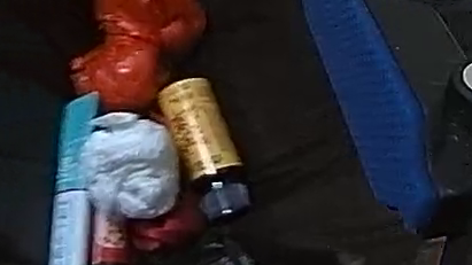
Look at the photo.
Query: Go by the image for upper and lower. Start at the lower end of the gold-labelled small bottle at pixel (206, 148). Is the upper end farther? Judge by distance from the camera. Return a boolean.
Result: true
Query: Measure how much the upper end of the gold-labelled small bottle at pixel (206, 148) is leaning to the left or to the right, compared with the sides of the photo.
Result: to the left by 23°
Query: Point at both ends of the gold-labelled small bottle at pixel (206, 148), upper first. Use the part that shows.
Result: (178, 80) and (235, 215)
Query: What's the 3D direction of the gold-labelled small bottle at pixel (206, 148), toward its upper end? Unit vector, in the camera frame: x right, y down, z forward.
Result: x=-0.38, y=-0.85, z=0.36
